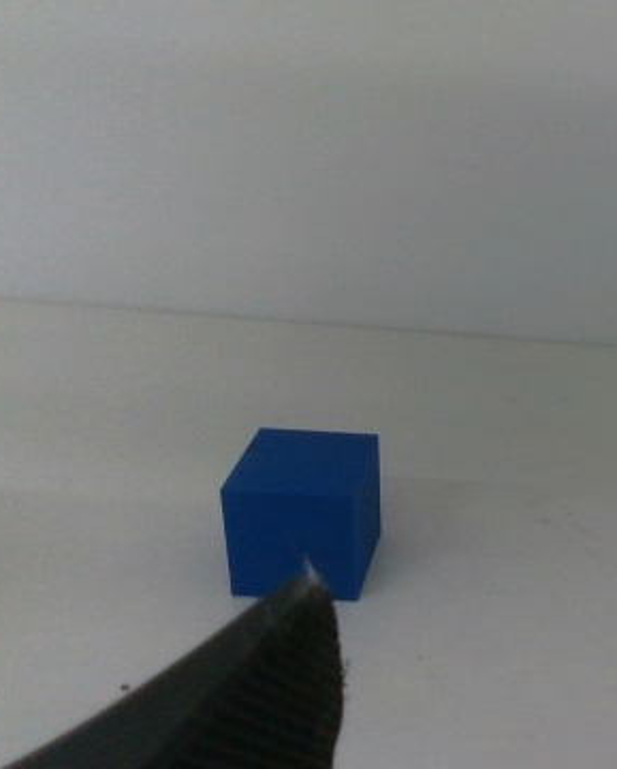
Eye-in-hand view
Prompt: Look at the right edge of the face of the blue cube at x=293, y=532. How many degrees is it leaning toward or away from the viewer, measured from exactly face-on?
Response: Toward by 16 degrees.

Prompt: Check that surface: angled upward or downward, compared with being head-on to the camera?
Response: Down.

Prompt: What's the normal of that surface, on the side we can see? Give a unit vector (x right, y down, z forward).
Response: (-0.23, 0.46, -0.86)

